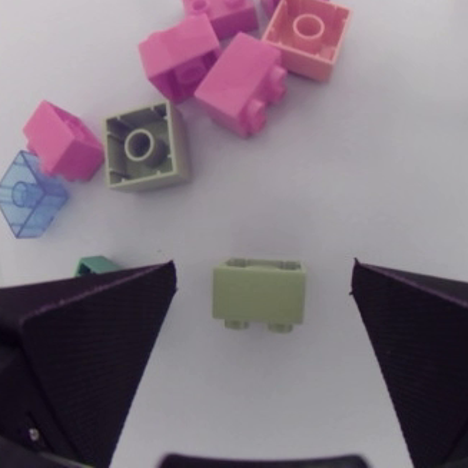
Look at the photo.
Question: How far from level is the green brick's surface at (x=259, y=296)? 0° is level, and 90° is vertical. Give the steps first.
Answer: Normal (right, down, forward): (-0.16, 0.03, -0.99)
Up: (-0.16, 0.03, -0.99)
Result: 0 deg

